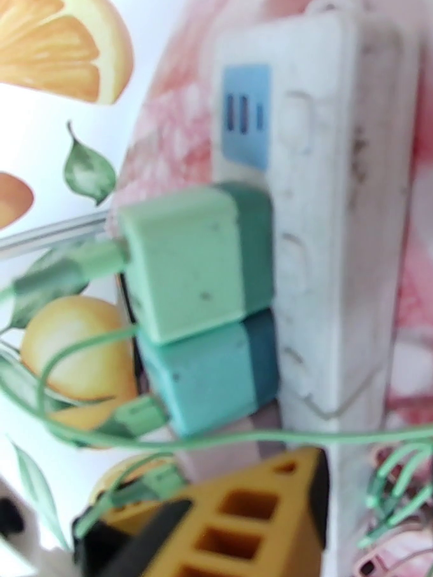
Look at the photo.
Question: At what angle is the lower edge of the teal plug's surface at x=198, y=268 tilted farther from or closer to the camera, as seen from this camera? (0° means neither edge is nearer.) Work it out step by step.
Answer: Normal (right, down, forward): x=0.37, y=0.38, z=-0.85
Result: 21° farther from the camera

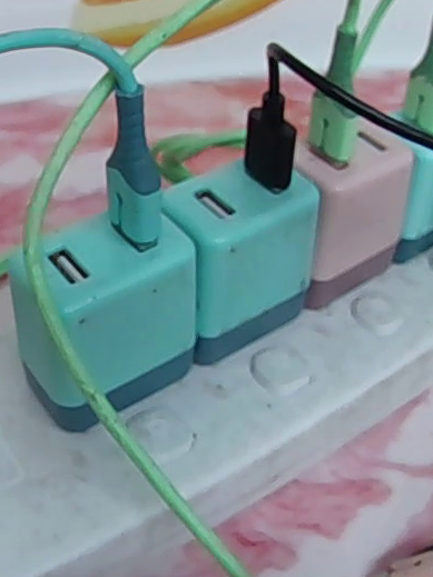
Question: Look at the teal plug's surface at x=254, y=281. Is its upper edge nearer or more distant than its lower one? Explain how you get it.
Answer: Normal (right, down, forward): x=0.63, y=0.55, z=-0.55
Result: nearer

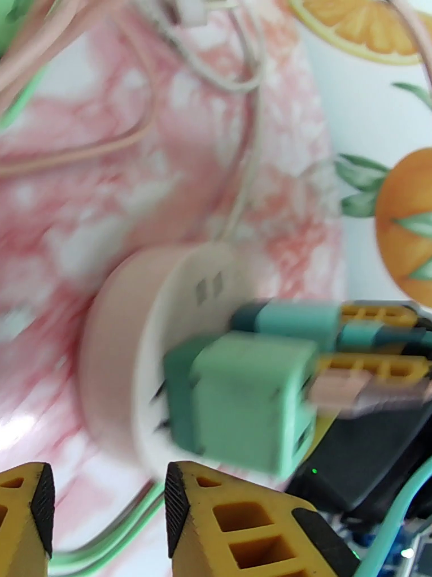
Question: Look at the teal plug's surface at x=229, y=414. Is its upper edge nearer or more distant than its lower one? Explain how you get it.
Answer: Normal (right, down, forward): x=-0.51, y=0.25, z=-0.82
Result: nearer

